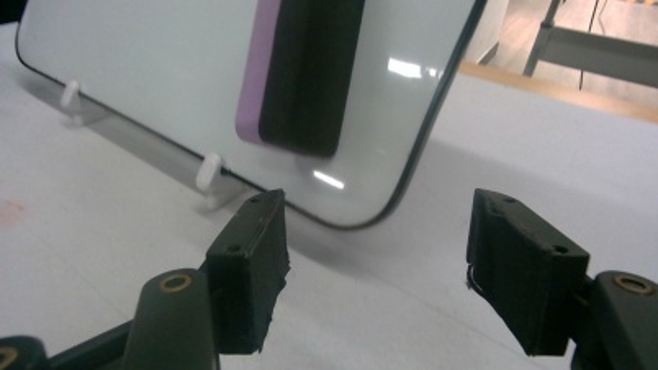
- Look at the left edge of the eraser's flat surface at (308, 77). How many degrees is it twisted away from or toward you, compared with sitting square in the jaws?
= Toward by 49°.
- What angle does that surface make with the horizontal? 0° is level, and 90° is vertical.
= 72°.
